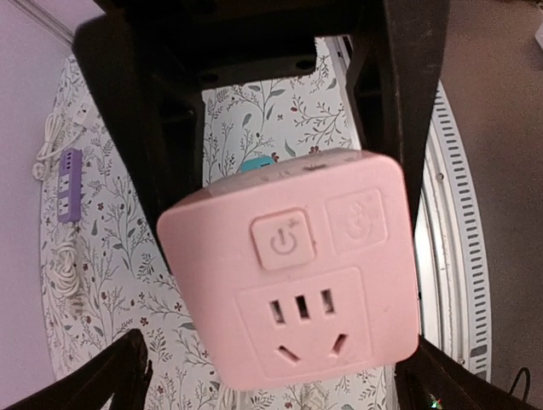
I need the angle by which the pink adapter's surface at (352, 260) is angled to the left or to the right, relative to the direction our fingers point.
Left by 4°
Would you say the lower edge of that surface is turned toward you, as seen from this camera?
No
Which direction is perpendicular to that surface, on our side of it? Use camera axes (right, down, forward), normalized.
x=-0.07, y=0.20, z=-0.98
